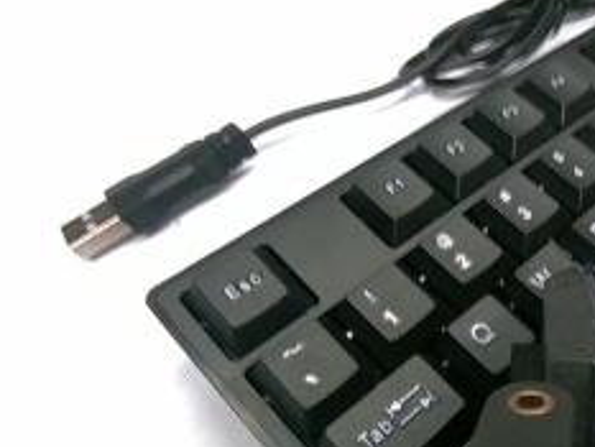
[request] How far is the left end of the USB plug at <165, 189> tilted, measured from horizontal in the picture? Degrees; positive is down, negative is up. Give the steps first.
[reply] Ends: left <71, 247>; right <248, 137>
Result: 32
